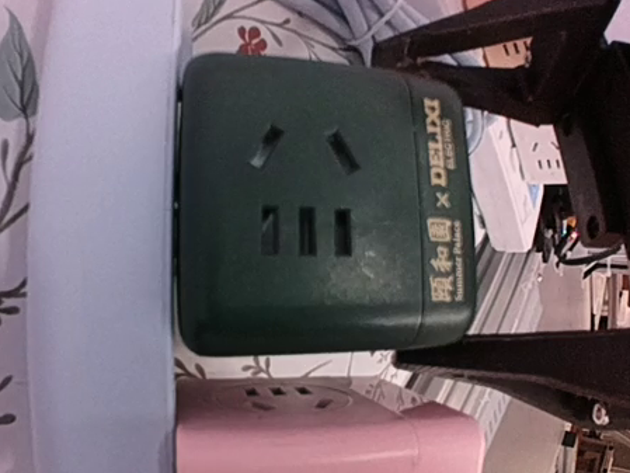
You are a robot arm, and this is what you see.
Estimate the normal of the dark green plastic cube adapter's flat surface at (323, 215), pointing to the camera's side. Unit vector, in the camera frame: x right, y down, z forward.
(0.29, -0.14, -0.95)
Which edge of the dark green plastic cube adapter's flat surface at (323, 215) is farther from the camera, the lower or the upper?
The upper edge
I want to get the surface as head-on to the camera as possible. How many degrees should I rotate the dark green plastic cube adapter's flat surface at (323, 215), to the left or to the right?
Turn it 18° to the left
